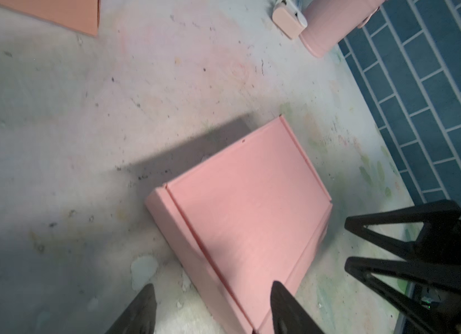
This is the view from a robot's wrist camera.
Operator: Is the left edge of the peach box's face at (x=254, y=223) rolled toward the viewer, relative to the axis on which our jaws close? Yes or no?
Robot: Yes
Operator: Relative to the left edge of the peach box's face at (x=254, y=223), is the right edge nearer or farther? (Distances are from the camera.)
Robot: Farther
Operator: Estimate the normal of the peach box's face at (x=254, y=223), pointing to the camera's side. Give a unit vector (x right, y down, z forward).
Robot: (0.59, -0.35, -0.73)
